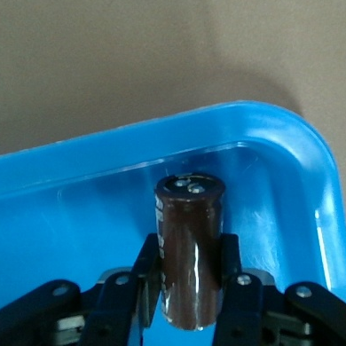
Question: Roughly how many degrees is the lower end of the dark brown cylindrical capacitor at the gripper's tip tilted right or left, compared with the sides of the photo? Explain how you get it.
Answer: Ends: lower (194, 329); upper (188, 173)
Result: 2 degrees right

